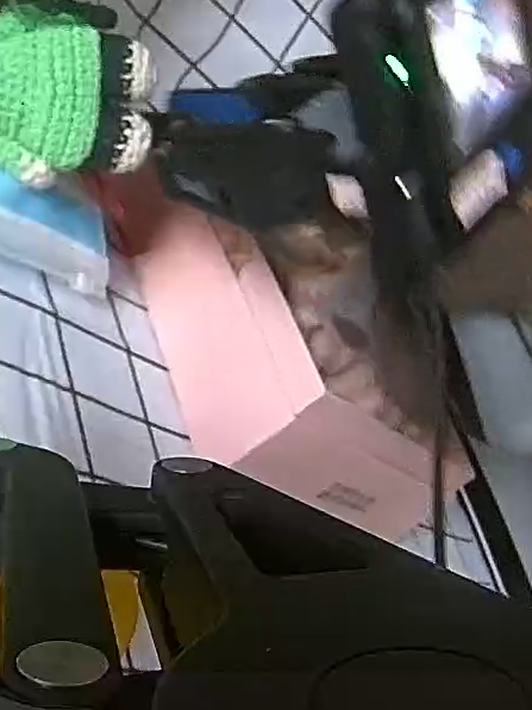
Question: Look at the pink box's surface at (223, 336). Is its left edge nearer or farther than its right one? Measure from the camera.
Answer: Farther.

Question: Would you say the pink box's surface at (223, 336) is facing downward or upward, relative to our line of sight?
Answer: Upward.

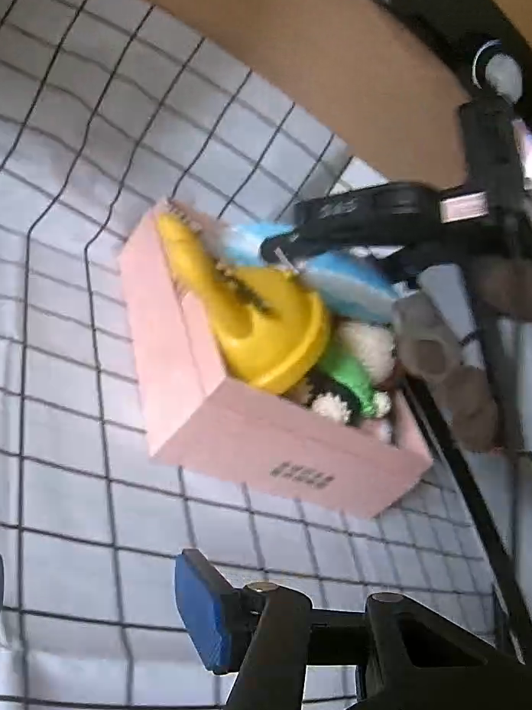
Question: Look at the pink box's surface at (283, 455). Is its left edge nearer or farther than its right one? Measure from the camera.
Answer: Nearer.

